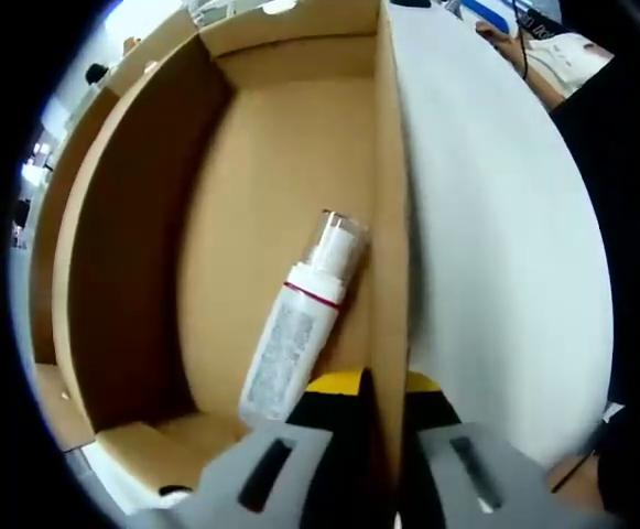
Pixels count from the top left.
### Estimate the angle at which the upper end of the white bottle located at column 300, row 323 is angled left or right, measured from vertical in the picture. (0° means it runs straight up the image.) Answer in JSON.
{"direction": "right", "degrees": 26}

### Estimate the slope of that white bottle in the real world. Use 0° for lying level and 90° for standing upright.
6°.

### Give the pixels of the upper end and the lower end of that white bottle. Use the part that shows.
column 353, row 219 and column 254, row 427

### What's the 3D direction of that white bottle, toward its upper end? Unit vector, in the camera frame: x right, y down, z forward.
[0.46, -0.87, 0.20]

